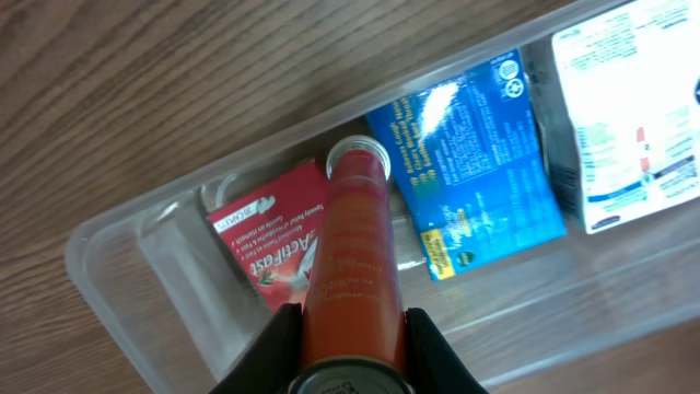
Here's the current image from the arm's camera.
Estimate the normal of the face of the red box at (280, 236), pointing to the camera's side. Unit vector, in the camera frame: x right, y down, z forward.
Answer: x=-0.02, y=0.24, z=-0.97
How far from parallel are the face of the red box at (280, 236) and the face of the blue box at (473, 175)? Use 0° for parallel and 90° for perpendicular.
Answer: 3 deg.
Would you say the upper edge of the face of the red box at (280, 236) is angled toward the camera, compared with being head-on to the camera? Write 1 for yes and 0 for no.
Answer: 1
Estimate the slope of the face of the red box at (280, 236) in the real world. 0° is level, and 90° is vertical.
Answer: 4 deg.
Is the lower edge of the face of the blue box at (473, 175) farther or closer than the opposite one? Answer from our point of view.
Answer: Farther.
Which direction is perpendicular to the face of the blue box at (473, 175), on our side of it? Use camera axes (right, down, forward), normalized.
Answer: x=-0.04, y=0.29, z=-0.96
